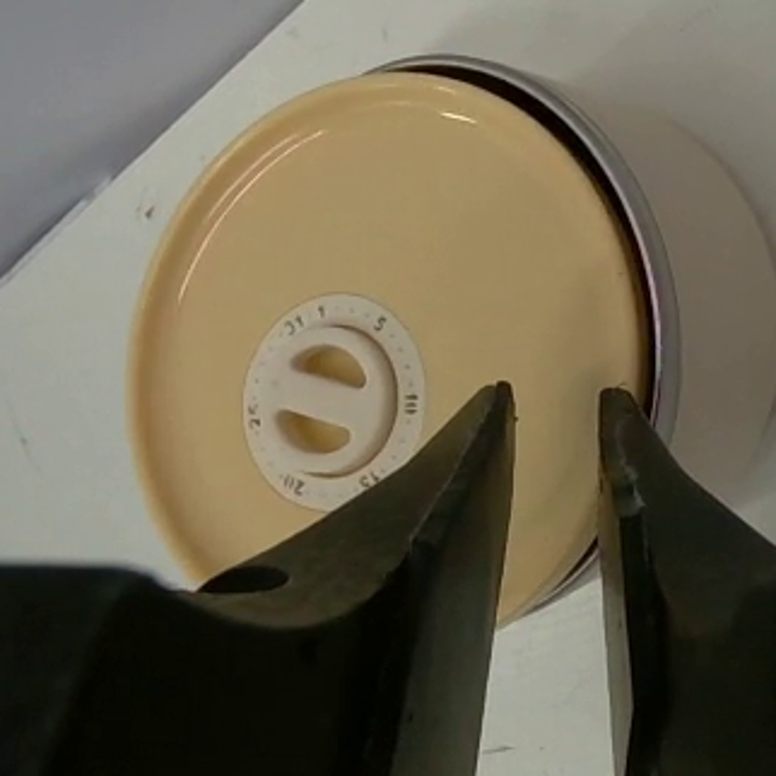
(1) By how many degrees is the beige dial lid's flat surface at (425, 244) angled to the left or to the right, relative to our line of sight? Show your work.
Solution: Normal (right, down, forward): (-0.61, 0.02, -0.80)
Result: 35 deg left
